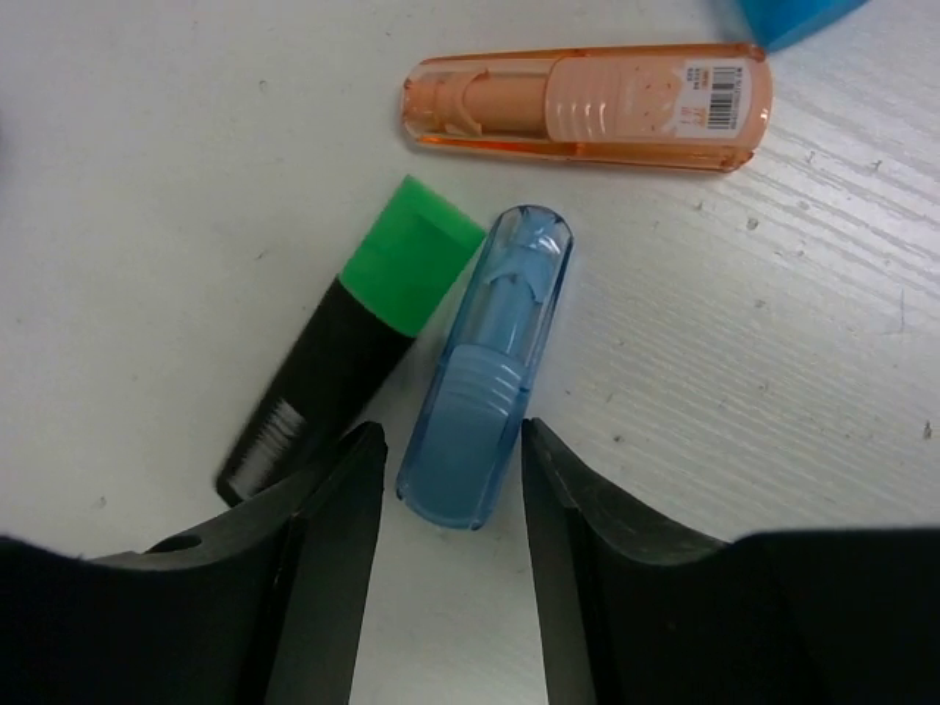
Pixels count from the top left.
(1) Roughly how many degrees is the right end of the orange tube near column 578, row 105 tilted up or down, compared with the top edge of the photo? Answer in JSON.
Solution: {"direction": "down", "degrees": 2}
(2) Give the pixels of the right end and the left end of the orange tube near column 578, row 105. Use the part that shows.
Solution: column 771, row 112 and column 400, row 100
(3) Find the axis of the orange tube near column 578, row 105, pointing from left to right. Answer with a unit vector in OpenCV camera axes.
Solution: (0.97, 0.11, -0.21)
